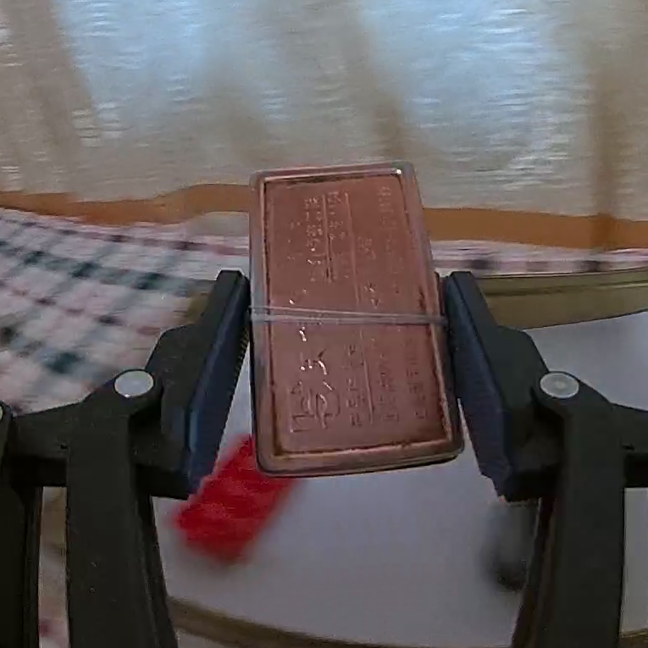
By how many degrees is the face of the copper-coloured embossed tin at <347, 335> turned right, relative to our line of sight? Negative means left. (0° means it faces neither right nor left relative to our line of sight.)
0
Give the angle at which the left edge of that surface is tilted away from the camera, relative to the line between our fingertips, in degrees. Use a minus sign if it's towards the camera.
1
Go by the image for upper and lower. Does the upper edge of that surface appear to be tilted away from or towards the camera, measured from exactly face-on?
away
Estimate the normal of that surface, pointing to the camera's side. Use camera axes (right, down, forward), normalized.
[-0.04, -0.33, -0.94]
